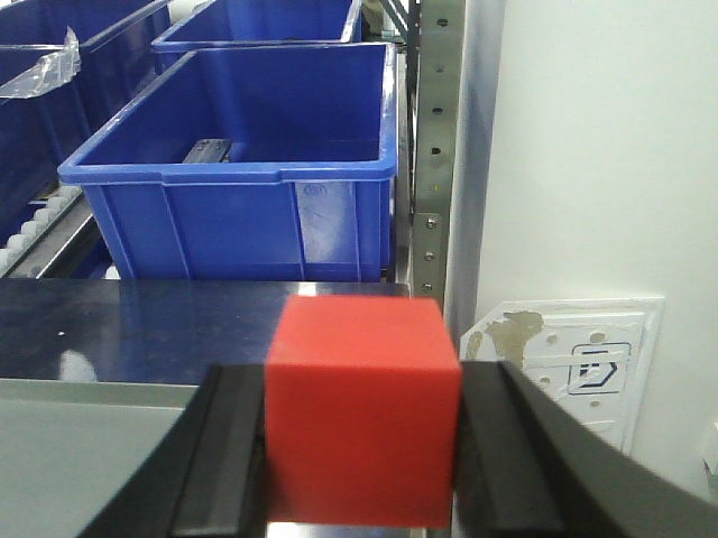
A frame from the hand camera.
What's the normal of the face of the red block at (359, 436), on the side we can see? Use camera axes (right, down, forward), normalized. (0.06, 0.45, -0.89)
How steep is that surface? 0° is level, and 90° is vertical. 88°
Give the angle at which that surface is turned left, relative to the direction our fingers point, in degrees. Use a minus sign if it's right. -3
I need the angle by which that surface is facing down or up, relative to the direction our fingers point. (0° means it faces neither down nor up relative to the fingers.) down by 4°
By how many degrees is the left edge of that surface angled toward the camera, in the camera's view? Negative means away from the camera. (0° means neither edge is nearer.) 5
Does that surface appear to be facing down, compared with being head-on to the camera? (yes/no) yes
